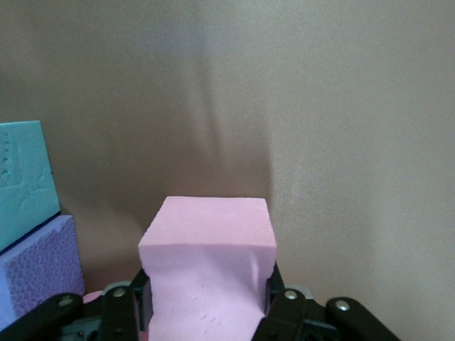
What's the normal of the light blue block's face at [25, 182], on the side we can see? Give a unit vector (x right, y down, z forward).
x=1.00, y=-0.08, z=0.00
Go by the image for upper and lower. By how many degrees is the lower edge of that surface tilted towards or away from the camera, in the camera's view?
7° towards
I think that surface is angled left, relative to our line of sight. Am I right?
No
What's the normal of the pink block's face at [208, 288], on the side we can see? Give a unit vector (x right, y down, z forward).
x=0.01, y=0.24, z=-0.97
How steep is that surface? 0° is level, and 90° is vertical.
1°
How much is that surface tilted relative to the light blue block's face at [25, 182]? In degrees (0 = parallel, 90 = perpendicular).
90°
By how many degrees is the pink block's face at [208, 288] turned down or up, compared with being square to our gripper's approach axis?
9° down
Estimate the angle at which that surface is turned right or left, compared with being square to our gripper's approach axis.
1° right
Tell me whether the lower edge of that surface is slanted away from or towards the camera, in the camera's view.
Away
